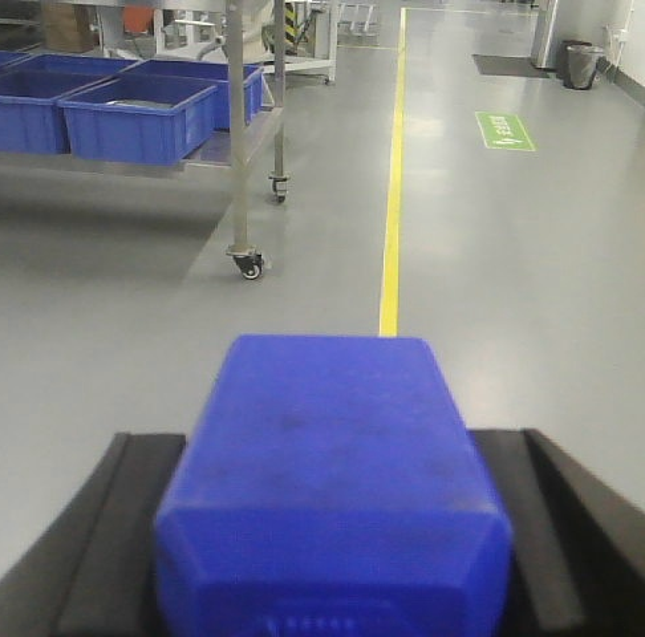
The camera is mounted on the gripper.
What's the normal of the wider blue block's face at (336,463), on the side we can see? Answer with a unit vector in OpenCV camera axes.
(0.02, -0.91, -0.41)

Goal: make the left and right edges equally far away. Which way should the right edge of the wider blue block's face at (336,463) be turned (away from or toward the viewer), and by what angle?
turn it toward the viewer by 3 deg

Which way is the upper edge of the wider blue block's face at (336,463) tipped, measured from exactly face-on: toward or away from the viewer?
away

